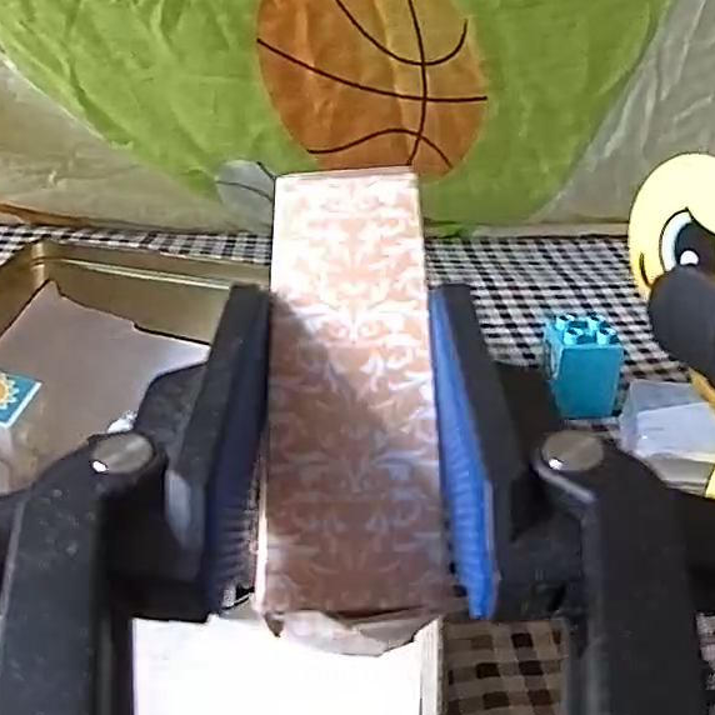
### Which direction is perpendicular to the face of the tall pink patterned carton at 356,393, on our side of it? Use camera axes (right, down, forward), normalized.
x=-0.01, y=-0.46, z=-0.89

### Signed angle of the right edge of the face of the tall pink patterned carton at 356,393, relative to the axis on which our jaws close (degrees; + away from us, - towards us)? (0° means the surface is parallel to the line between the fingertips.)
-2

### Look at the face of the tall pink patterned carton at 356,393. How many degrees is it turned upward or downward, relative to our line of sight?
Upward by 24 degrees

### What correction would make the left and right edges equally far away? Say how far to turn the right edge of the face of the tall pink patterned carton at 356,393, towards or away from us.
Turn it away from us by 1 degree

